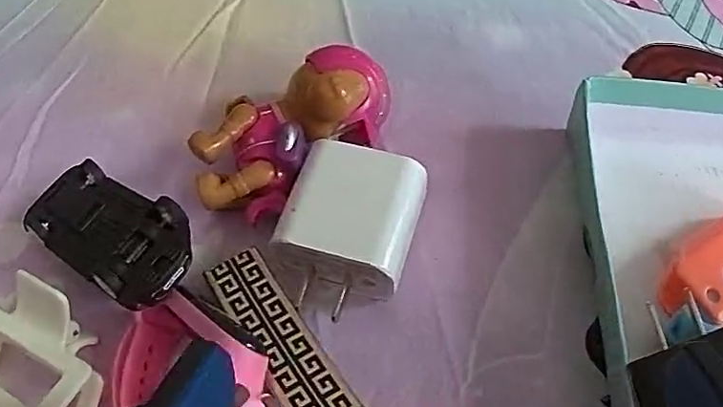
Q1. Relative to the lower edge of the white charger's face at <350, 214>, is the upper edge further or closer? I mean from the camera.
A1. Further

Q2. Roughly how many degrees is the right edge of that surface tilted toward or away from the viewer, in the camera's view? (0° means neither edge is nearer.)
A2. 3 deg toward the viewer

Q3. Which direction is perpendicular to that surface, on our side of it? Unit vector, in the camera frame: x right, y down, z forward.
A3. x=-0.03, y=-0.51, z=-0.86

